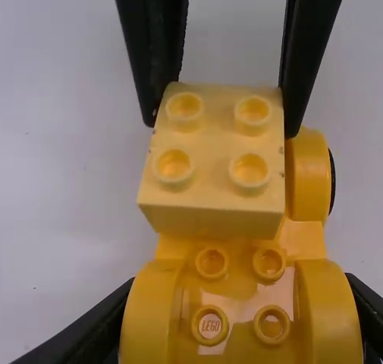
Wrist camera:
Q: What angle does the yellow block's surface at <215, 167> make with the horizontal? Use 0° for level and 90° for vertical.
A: 3 degrees
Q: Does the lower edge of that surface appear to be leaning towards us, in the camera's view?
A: yes
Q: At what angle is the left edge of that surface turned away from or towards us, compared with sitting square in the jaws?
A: away by 1 degree
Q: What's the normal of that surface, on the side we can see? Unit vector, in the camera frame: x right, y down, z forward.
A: [-0.16, -0.44, -0.88]
